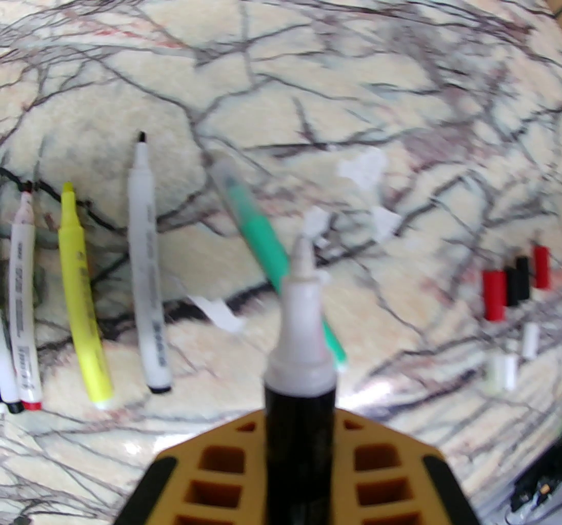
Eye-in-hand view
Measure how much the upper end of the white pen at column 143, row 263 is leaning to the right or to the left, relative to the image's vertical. 3 degrees left
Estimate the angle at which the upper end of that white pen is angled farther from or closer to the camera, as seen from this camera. 8 degrees farther
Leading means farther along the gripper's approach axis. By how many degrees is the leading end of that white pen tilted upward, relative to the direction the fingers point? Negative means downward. 56
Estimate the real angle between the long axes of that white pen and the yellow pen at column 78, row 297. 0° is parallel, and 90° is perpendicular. 6 degrees
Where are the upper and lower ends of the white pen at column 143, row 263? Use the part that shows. column 144, row 131 and column 160, row 393
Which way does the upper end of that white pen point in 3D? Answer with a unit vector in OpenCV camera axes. [-0.11, -0.99, 0.09]
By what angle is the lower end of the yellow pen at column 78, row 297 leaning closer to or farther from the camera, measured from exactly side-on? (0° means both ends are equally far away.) 1 degree farther
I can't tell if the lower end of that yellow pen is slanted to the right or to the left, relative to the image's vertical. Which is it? right
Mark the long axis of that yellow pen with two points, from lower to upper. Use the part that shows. column 105, row 408 and column 68, row 182
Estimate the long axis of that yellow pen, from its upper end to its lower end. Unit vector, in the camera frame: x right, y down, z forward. [0.16, 0.99, 0.01]
